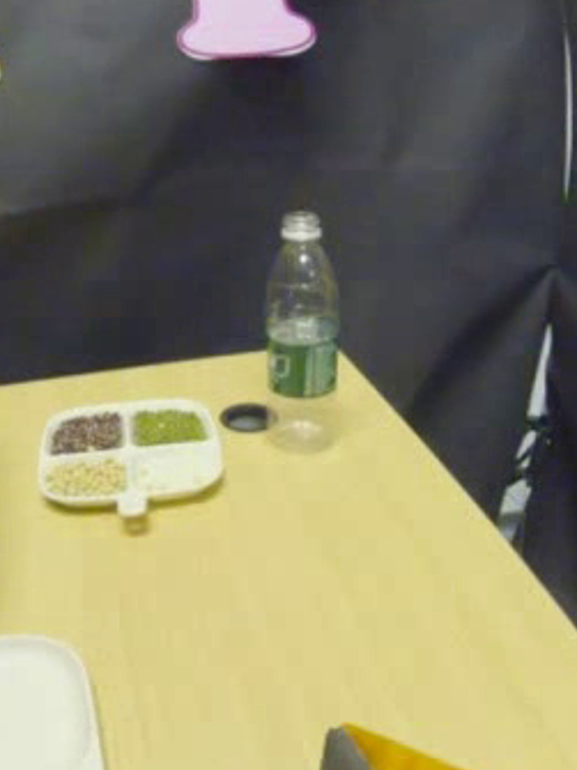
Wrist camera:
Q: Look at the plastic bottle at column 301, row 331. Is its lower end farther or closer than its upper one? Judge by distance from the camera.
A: farther
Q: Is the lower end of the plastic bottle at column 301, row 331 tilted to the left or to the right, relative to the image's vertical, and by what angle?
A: left by 1°
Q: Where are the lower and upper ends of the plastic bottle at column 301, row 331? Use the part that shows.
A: column 297, row 449 and column 302, row 212
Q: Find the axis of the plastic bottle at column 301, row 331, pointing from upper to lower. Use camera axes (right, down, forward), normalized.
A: x=-0.03, y=0.94, z=0.35
